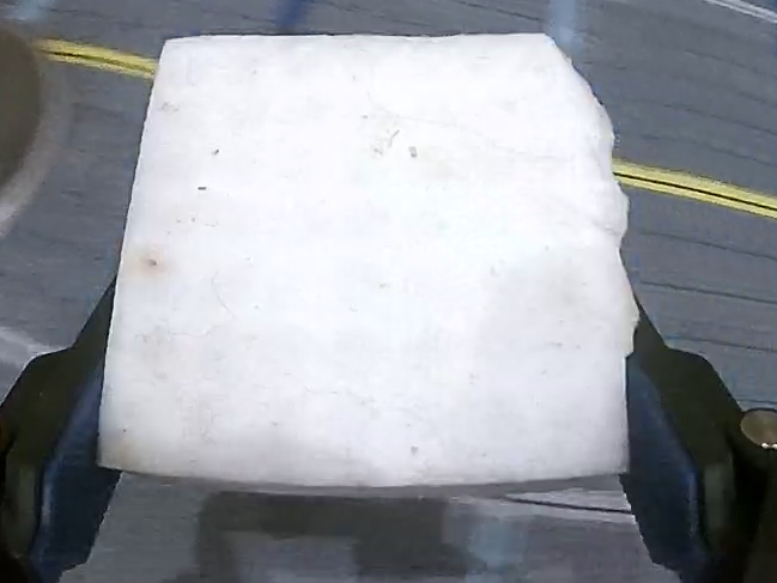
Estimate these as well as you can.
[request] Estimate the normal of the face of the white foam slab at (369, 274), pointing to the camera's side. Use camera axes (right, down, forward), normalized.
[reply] (0.01, -0.30, -0.95)
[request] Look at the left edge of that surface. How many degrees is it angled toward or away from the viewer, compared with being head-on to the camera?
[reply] 1° away
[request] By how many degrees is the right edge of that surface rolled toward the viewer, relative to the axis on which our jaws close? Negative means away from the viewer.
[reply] 1
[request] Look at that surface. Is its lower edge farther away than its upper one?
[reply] No
